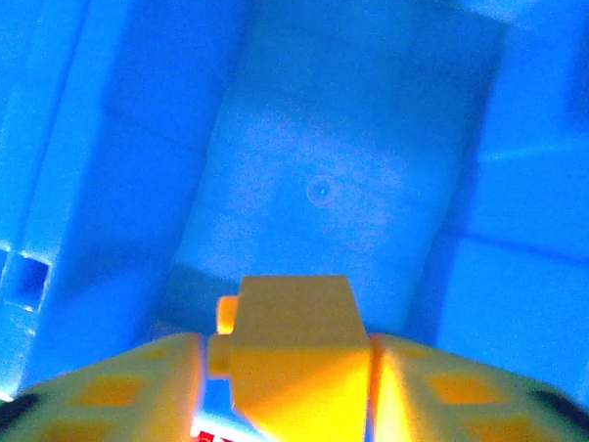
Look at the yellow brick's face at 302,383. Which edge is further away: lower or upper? lower
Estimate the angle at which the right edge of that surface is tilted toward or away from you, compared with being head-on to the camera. 2 degrees away
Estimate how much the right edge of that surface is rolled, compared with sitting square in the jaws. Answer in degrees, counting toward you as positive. 1
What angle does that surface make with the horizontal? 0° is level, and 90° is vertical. 12 degrees
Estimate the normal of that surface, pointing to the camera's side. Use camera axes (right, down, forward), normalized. x=0.02, y=0.29, z=-0.96
